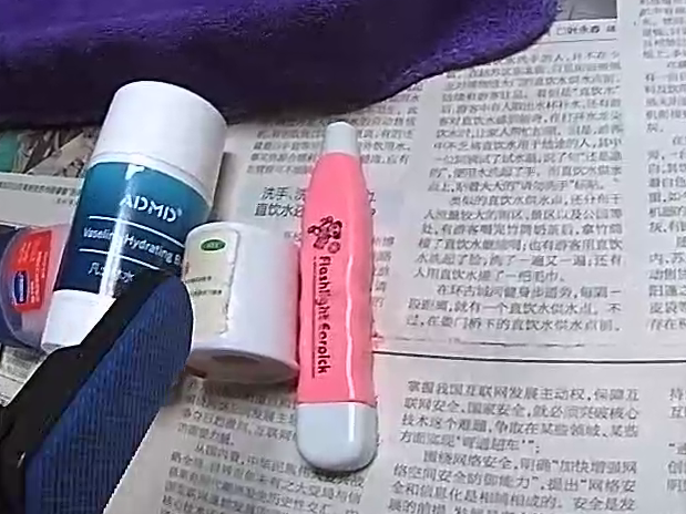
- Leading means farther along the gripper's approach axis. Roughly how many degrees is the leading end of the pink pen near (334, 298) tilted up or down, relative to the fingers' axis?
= 38 degrees up
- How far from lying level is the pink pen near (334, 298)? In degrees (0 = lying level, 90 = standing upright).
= 1 degree
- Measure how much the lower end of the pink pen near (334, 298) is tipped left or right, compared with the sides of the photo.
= 1 degree right
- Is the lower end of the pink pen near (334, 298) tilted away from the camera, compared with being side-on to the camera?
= no
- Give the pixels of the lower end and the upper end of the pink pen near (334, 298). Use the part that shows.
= (340, 473) and (336, 121)
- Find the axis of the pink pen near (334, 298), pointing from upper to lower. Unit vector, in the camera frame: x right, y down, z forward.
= x=0.00, y=0.92, z=-0.39
